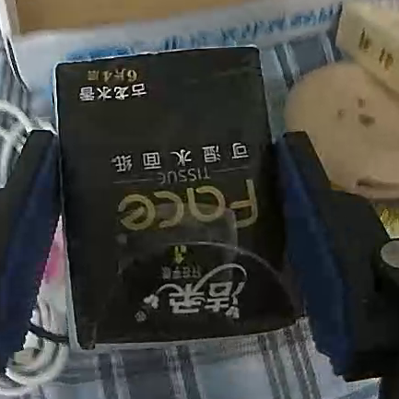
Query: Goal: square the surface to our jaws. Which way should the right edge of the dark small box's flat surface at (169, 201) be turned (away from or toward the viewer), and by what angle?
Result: Turn it 4 deg away from the viewer.
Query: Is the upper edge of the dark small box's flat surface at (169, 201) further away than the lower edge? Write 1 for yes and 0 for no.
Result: 1
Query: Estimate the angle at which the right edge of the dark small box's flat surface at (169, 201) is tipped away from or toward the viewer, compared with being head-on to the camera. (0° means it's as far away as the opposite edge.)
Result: 3 deg toward.
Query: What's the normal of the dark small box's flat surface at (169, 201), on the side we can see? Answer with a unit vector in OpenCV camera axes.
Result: x=0.00, y=-0.16, z=-0.99
